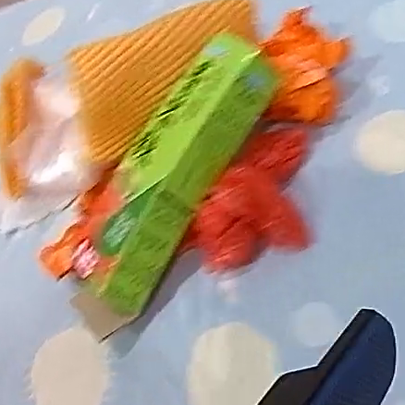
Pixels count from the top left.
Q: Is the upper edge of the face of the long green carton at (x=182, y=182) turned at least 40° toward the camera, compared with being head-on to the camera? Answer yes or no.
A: No.
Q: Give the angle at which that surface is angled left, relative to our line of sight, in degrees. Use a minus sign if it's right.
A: -28
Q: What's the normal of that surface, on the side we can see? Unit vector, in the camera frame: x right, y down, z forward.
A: (0.47, 0.39, -0.79)
